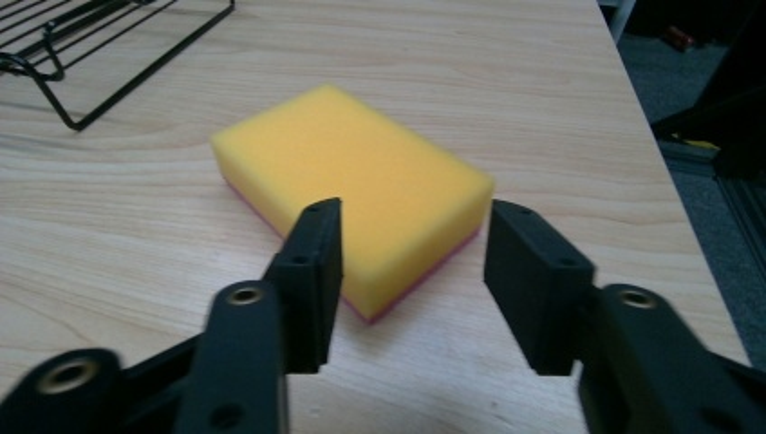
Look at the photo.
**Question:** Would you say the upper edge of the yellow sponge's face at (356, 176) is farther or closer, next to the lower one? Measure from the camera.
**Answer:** Farther

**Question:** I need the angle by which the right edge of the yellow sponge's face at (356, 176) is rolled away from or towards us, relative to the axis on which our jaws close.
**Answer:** Towards by 1 deg

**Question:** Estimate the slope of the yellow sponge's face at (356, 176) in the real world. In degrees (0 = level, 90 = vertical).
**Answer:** 1 deg

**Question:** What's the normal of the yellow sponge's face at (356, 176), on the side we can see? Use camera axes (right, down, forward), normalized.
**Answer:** (0.00, -0.66, -0.75)

